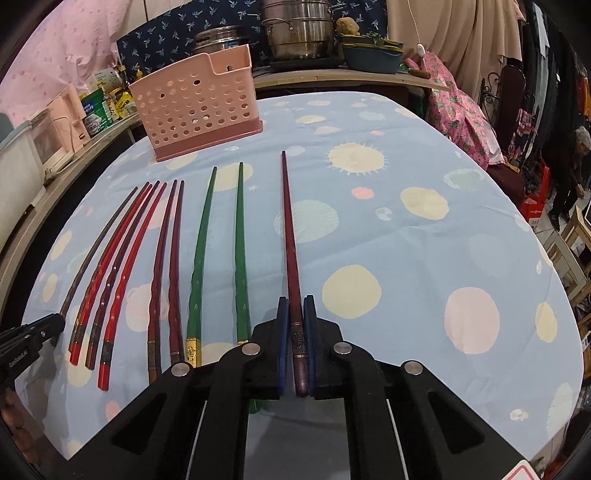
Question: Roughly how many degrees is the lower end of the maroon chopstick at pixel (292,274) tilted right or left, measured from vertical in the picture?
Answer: Right by 5°.

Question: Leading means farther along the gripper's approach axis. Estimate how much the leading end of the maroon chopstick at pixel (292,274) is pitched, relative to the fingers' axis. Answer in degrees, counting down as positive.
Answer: -32

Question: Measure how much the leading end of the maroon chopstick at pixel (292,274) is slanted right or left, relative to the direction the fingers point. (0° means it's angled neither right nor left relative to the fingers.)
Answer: Left by 5°.

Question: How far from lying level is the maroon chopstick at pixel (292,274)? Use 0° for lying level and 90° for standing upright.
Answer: 3°.

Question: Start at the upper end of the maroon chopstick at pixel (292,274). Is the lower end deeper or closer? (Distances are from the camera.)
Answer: Closer.

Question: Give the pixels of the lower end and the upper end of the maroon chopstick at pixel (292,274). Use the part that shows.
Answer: (303,397) and (282,151)

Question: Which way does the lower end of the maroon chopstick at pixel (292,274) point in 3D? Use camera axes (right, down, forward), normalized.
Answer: (0.07, 0.70, -0.71)

